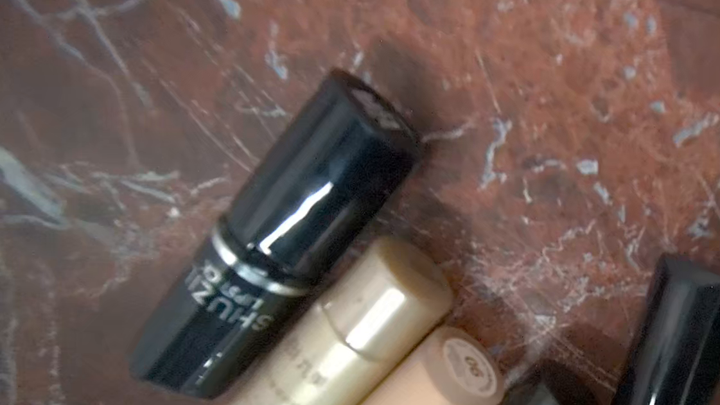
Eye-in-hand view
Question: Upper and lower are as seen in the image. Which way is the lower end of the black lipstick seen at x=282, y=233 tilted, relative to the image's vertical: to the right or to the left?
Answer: To the left

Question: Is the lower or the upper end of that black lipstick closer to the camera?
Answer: The upper end

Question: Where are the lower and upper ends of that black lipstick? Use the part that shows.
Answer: x=164, y=389 and x=383, y=98

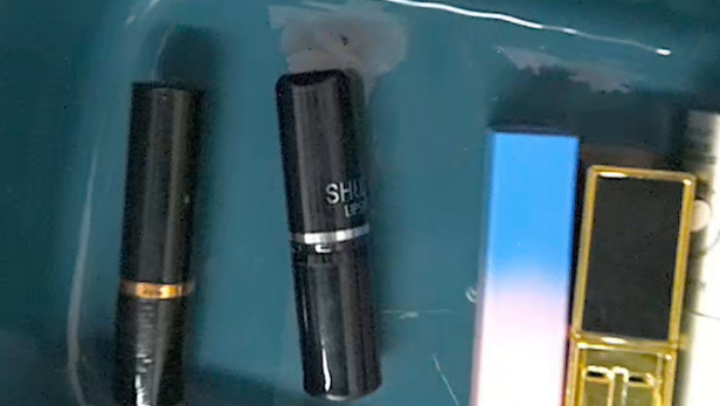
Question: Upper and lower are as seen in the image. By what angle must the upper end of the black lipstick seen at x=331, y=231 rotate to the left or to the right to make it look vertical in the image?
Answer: Turn it to the right by 5 degrees

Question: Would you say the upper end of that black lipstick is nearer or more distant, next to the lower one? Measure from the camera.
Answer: Nearer

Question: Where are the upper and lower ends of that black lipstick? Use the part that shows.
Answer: x=316, y=70 and x=347, y=399

